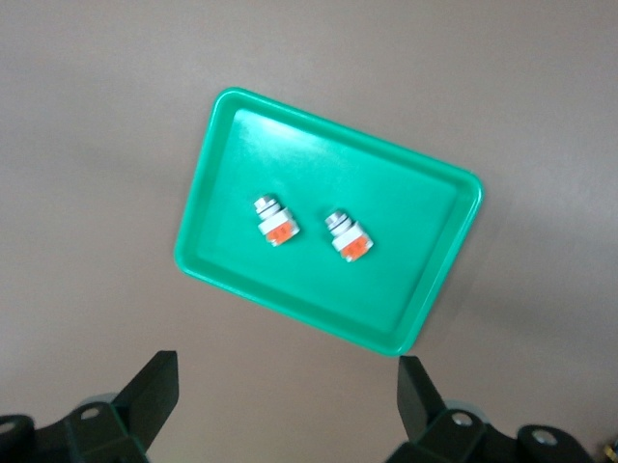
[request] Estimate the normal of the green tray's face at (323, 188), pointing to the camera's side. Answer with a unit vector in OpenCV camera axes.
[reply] [-0.16, 0.21, -0.96]
